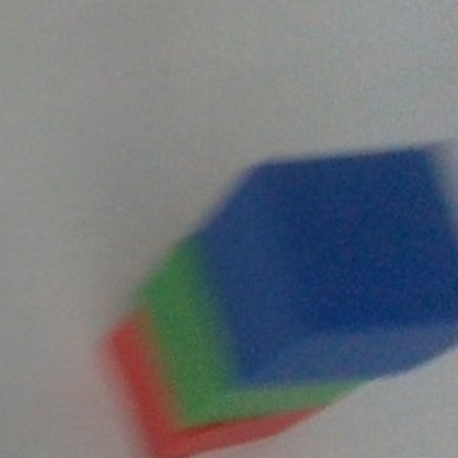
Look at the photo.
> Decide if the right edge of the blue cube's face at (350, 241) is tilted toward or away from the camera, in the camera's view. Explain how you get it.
Normal (right, down, forward): x=0.34, y=-0.36, z=-0.87
Result: Away from the camera
